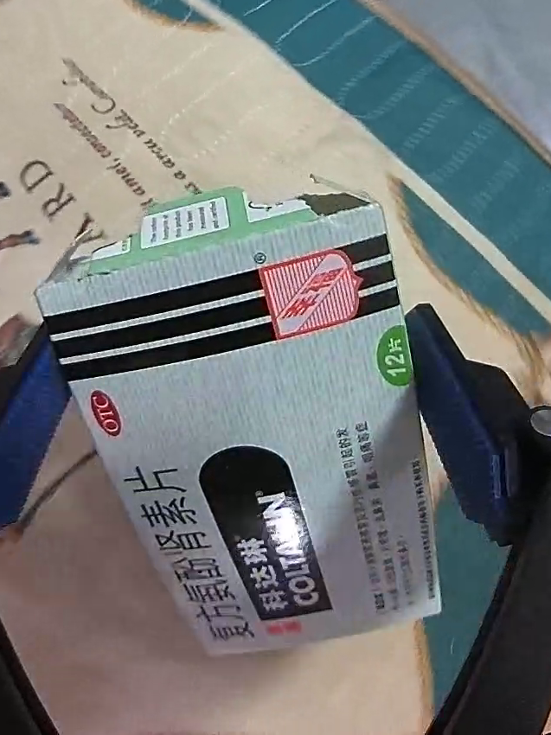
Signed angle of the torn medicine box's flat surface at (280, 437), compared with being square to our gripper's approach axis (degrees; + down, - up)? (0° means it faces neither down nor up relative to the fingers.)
-15
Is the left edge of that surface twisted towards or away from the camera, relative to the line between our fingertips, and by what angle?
towards by 1 degree
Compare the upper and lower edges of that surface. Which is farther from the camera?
lower
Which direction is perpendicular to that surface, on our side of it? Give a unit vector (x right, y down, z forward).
x=0.07, y=0.33, z=-0.94
